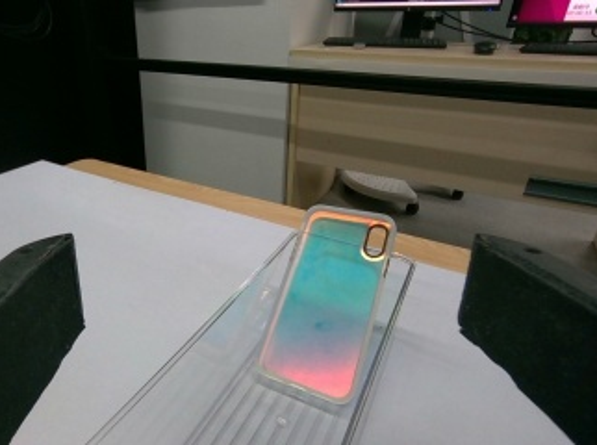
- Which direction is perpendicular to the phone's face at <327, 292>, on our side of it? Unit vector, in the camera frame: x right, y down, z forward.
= [-0.12, -0.47, -0.87]
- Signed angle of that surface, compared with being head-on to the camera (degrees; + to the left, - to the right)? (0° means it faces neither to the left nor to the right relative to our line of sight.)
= 3
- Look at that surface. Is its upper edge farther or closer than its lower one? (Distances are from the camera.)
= Farther.
